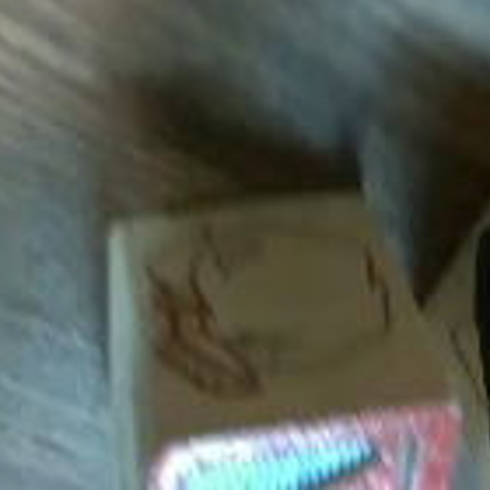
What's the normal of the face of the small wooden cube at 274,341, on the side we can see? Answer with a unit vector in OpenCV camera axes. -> [0.05, -0.72, -0.69]
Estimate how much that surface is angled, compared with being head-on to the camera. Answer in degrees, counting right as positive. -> 5
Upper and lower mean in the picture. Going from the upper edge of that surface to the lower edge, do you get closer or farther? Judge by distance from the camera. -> Closer.
